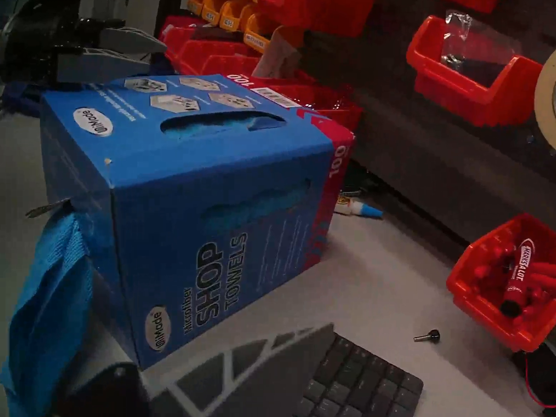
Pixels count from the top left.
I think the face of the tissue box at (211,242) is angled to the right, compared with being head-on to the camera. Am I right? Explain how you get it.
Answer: Normal (right, down, forward): [0.66, 0.49, -0.57]
Result: yes
